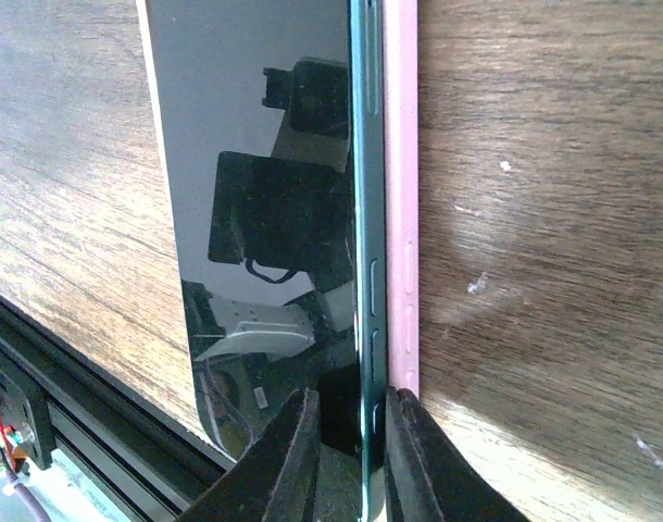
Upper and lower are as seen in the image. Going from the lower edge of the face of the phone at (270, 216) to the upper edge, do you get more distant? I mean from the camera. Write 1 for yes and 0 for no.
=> 0
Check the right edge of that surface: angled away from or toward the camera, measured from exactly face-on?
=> toward the camera
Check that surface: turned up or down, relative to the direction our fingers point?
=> up
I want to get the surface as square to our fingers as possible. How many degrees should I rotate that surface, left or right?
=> turn it 33 degrees right
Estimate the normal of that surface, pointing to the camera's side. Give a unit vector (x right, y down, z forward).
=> (-0.57, 0.21, -0.79)
